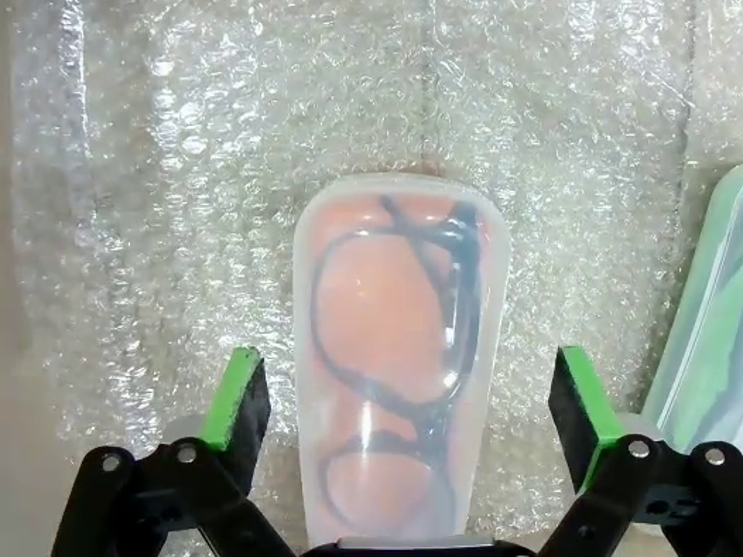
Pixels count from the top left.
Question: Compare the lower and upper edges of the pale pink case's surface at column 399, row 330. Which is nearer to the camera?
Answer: upper

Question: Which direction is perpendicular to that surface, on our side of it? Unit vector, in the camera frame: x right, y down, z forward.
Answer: (-0.02, 0.38, -0.93)

